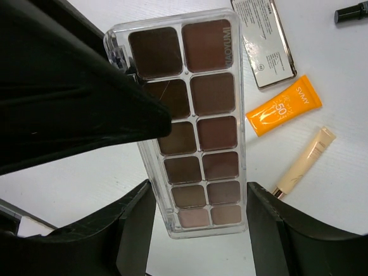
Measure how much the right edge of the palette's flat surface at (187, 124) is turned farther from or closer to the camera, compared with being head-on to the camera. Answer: closer to the camera by 4 deg
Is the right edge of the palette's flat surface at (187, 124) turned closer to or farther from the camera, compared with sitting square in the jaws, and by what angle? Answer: 0 deg
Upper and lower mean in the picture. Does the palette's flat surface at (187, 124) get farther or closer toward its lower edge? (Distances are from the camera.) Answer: farther
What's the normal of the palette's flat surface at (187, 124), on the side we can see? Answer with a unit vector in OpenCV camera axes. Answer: x=-0.07, y=0.54, z=-0.84
